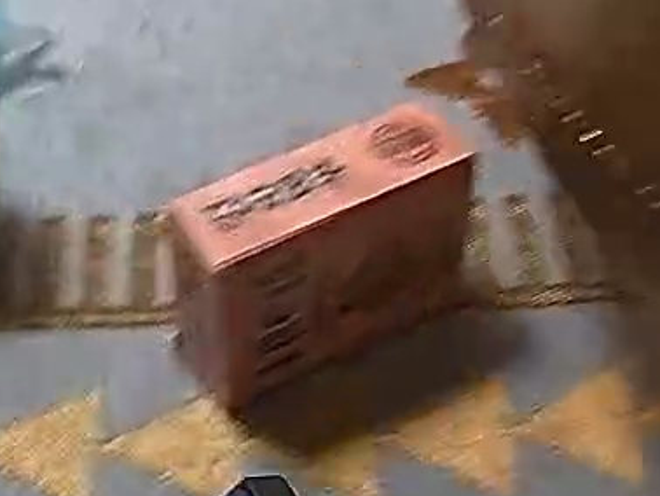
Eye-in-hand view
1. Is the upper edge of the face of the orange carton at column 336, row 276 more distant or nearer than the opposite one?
Nearer
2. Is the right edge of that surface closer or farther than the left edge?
Farther
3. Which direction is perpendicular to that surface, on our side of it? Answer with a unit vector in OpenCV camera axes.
x=0.54, y=0.60, z=-0.59
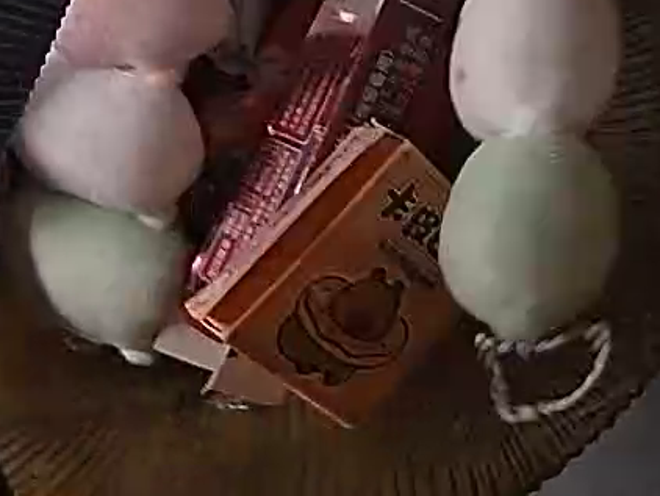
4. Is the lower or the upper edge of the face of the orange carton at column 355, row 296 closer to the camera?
Upper
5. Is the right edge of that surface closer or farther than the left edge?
Farther
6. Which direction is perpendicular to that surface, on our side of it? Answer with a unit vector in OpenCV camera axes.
x=0.37, y=0.24, z=-0.90
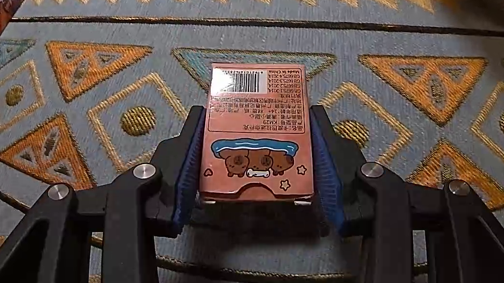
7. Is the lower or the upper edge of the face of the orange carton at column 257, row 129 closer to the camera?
Lower
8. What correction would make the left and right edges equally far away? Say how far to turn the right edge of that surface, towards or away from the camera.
Turn it away from the camera by 1°
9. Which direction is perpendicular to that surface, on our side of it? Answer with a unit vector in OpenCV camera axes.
x=-0.03, y=-0.29, z=-0.96
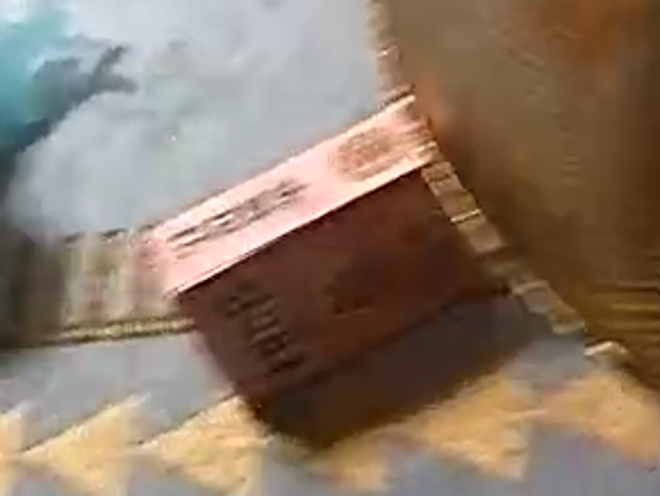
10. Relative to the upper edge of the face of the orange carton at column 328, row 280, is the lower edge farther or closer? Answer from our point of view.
Farther
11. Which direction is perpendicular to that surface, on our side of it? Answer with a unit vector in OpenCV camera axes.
x=0.37, y=0.62, z=-0.69
